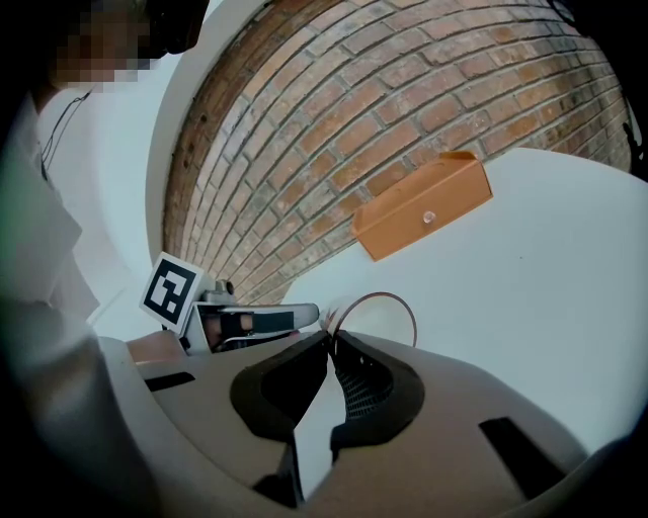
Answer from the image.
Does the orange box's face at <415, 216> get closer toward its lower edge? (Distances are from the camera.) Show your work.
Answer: Normal (right, down, forward): (-0.27, 0.55, -0.79)
Result: no
